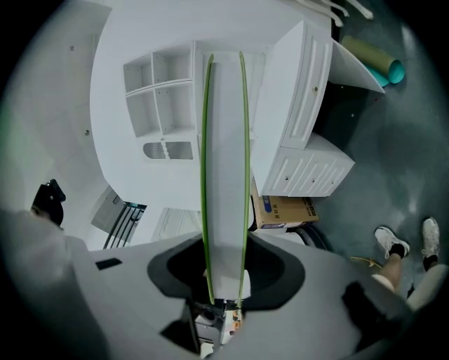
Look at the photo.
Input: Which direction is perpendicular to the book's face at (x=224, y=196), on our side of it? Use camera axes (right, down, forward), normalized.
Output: (0.02, 0.02, -1.00)
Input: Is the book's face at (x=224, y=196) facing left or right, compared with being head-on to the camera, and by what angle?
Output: Right by 1 deg
